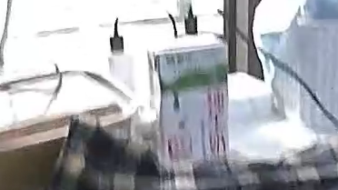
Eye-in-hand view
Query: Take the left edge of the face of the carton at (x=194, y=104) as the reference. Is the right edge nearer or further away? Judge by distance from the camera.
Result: further away
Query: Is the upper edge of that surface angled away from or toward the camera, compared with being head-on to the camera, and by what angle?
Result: 17 degrees toward the camera
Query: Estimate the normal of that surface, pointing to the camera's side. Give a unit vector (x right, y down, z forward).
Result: (0.25, 0.27, -0.93)
